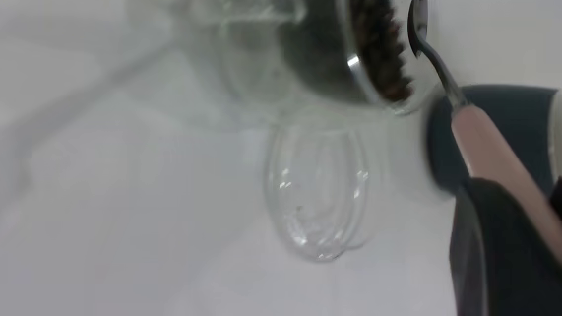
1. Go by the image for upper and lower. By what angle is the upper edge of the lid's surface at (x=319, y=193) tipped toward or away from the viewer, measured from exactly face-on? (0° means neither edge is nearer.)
4 deg toward
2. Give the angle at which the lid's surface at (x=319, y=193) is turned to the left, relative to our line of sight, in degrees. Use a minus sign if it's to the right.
-55
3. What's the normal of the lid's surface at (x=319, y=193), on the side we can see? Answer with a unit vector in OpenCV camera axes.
(0.79, 0.01, -0.62)
